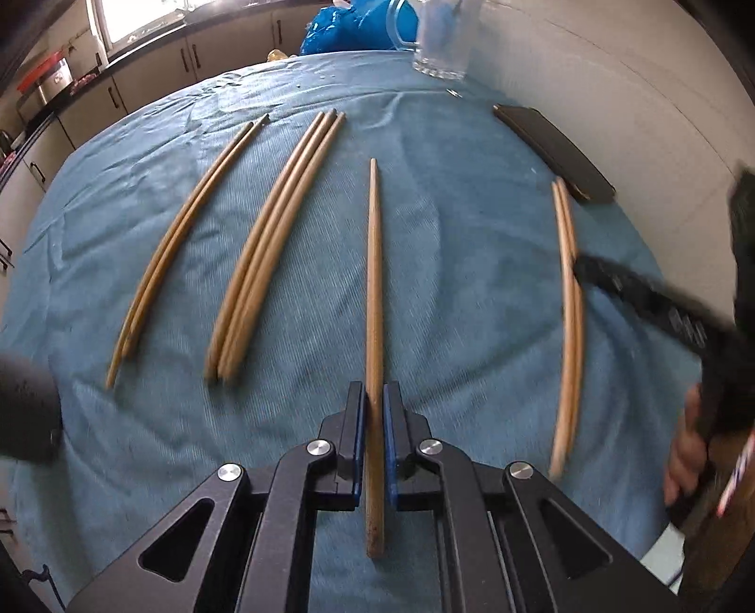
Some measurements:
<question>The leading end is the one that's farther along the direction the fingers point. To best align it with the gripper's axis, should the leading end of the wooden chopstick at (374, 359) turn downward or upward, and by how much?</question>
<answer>turn it downward by 50°</answer>
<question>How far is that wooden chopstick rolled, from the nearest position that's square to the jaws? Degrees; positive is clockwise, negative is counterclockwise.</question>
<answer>0</answer>
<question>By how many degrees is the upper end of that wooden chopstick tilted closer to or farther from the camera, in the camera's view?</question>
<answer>farther from the camera by 27°</answer>
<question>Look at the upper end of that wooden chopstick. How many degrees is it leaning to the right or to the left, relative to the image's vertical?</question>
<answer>0°</answer>
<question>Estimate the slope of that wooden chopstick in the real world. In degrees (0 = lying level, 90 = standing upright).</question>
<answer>1°</answer>
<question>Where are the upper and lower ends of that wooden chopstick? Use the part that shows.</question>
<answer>(374, 158) and (375, 557)</answer>
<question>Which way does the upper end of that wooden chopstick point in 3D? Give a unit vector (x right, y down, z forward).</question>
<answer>[-0.01, -0.90, 0.44]</answer>
